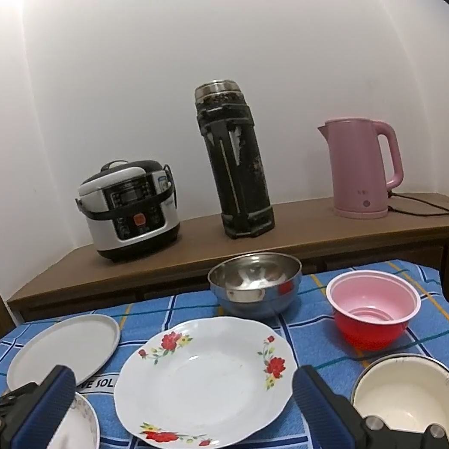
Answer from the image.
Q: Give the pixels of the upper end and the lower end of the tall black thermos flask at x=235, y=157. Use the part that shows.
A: x=215, y=80 and x=251, y=237
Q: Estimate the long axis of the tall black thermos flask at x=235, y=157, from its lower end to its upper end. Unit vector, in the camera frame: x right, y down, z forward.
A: (-0.18, -0.96, -0.21)
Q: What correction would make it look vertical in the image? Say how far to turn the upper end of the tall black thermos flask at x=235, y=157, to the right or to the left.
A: turn it 13 degrees right
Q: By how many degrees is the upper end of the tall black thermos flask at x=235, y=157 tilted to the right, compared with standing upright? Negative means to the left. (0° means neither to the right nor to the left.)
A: 0
